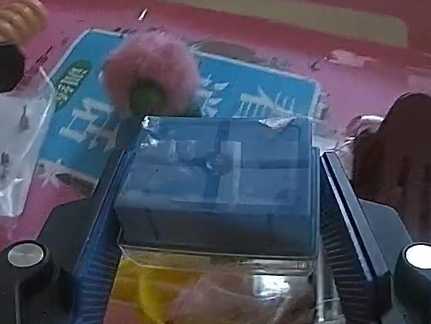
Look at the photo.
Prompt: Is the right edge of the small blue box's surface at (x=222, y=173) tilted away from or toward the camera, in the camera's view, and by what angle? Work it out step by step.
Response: Normal (right, down, forward): x=-0.09, y=-0.64, z=-0.76
Result: 6° toward

